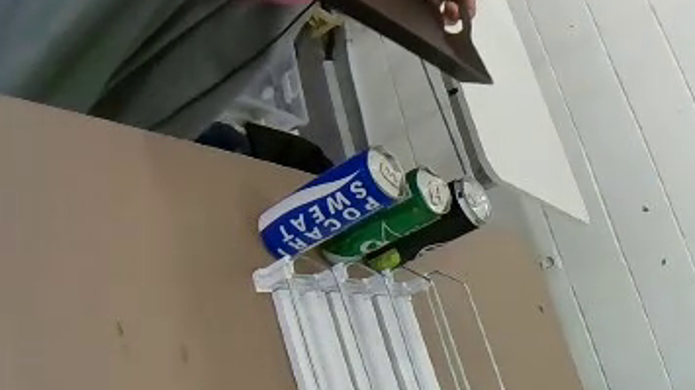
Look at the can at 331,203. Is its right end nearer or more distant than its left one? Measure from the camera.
Nearer
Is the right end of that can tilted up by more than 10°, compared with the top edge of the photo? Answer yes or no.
Yes
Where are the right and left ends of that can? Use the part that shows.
398,165 and 265,244
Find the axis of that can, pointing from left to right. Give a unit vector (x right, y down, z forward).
[0.78, -0.44, -0.45]
